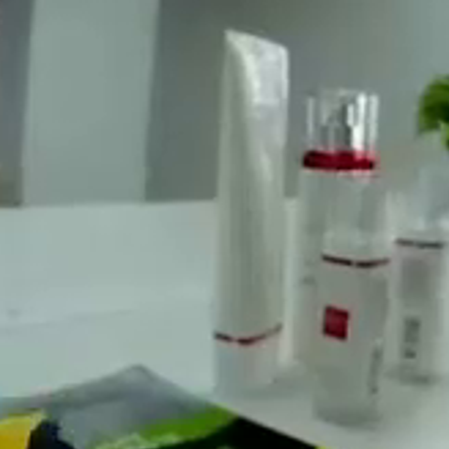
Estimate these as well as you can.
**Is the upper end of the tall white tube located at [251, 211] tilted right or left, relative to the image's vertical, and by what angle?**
1° right

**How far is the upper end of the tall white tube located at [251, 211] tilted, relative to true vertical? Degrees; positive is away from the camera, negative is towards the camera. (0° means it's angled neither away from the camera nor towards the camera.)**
0

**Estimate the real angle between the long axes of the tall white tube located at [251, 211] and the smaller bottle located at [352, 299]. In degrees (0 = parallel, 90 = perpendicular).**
3°

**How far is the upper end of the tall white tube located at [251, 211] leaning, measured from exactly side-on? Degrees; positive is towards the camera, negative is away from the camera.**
8

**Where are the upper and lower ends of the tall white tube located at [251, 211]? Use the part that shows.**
[256, 32] and [248, 390]

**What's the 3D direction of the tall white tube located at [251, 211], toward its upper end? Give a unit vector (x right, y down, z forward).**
(0.02, -0.99, -0.14)

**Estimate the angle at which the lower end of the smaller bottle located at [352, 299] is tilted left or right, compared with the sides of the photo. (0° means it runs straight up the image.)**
5° left

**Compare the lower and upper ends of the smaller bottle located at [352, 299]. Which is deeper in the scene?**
lower

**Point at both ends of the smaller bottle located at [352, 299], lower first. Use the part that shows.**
[340, 422] and [360, 175]

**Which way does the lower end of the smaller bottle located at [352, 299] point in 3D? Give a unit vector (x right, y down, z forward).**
(-0.05, 0.99, 0.11)

